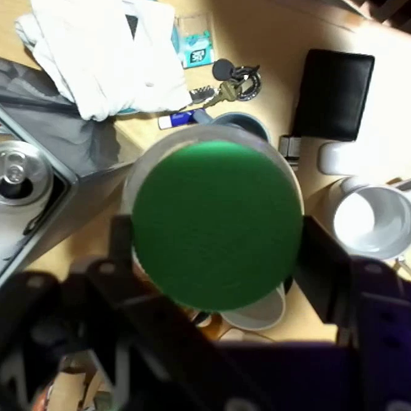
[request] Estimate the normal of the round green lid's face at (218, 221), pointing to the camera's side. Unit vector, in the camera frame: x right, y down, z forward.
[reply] (0.04, 0.16, -0.99)
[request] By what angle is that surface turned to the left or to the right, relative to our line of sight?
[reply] 4 degrees right
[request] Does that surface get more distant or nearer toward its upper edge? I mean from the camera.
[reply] Nearer
